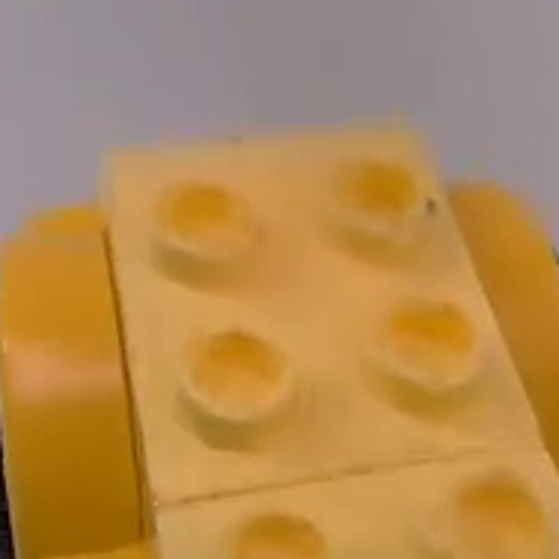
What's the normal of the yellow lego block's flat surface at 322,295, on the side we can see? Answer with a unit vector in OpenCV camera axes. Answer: [-0.01, -0.58, -0.82]
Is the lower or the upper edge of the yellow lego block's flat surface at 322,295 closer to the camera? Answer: lower
